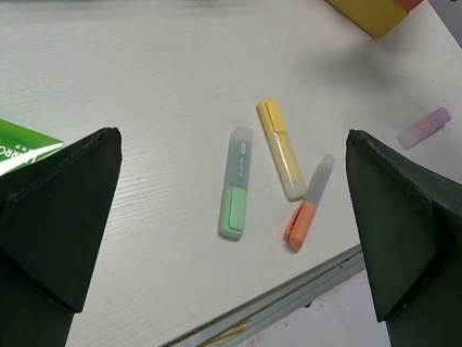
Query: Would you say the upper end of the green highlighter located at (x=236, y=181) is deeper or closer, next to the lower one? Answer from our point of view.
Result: deeper
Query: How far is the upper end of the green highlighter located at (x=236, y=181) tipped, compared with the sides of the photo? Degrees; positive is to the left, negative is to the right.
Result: -7
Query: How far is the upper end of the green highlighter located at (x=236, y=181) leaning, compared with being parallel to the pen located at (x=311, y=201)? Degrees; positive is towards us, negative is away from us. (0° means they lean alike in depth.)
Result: 9
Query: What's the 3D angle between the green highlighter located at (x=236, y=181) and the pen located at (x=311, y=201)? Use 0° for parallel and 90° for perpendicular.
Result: 24°
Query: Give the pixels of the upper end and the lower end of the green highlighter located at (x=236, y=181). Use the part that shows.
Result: (x=243, y=126) and (x=229, y=239)
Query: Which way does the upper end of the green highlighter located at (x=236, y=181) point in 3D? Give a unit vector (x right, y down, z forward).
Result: (0.12, -0.88, 0.46)
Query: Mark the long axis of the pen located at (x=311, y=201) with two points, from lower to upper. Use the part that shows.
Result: (x=289, y=248) and (x=331, y=155)
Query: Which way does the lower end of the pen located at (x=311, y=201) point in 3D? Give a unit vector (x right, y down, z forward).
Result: (-0.46, 0.67, -0.59)
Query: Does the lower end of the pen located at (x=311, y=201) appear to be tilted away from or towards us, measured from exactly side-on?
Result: towards
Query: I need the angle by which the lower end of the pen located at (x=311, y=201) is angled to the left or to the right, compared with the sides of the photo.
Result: 24° left
